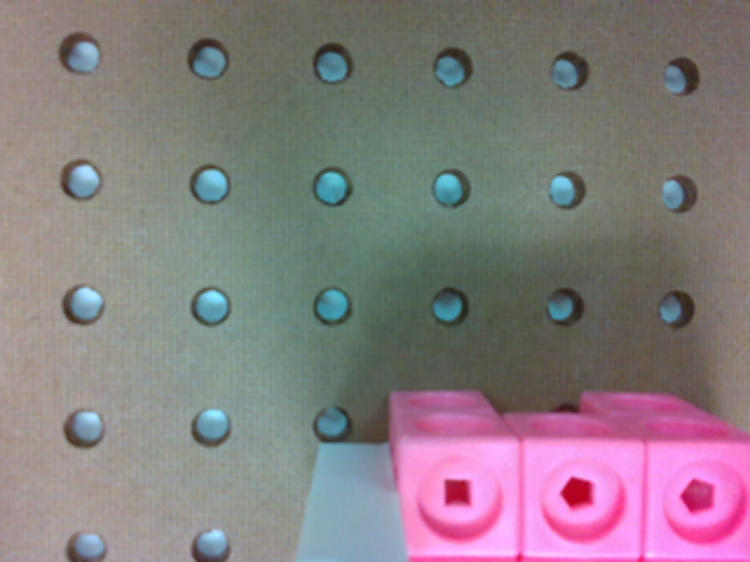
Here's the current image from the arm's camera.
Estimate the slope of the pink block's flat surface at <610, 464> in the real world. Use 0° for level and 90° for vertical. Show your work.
Normal (right, down, forward): [0.04, -0.04, -1.00]
Up: [0.10, 0.04, -0.99]
Result: 6°
